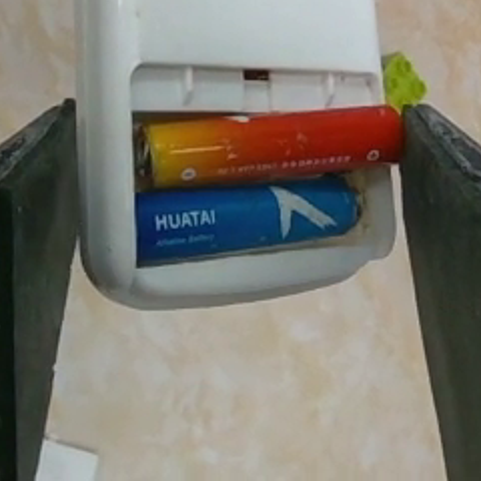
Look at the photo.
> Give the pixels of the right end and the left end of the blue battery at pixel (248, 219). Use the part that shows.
(359, 207) and (136, 230)
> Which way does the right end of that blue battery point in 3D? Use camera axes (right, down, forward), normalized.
(0.87, -0.10, 0.47)
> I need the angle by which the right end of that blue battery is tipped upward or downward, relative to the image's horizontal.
6° up.
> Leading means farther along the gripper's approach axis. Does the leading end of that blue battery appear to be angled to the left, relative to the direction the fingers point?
No.
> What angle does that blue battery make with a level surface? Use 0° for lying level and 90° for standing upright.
7°.
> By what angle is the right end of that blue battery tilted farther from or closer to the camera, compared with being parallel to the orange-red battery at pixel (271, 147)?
4° farther.
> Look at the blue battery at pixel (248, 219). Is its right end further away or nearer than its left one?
Further away.
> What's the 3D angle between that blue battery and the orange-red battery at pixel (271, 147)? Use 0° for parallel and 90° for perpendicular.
5°.
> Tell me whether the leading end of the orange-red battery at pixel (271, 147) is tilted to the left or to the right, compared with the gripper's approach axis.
Right.
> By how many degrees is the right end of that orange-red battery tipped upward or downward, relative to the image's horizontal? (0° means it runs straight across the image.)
6° up.
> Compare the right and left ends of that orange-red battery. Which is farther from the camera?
Right.
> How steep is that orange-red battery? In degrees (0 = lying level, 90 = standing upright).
11°.
